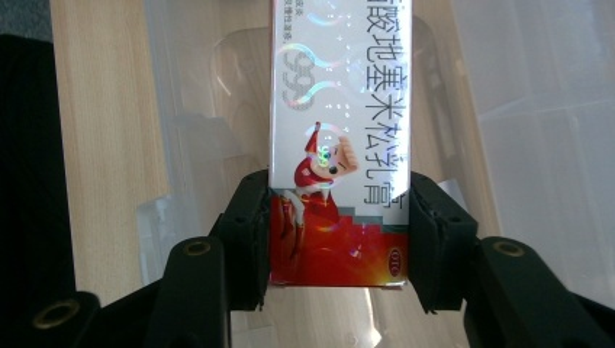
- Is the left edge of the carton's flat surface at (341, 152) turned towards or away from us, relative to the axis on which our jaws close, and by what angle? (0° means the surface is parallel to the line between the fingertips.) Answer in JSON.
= {"direction": "away", "degrees": 2}
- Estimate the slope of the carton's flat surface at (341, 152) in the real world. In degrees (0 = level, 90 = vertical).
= 8°.
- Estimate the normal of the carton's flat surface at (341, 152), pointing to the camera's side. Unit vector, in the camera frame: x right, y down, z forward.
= [-0.03, -0.02, -1.00]
